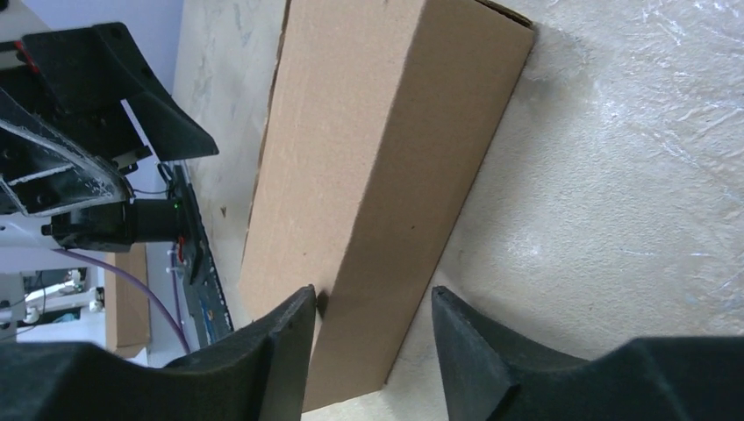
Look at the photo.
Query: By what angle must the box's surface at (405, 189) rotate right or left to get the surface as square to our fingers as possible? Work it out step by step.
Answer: Normal (right, down, forward): [0.47, 0.48, -0.74]
Fingers: [0.01, -0.72, 0.70]
Result: turn it left by 29°
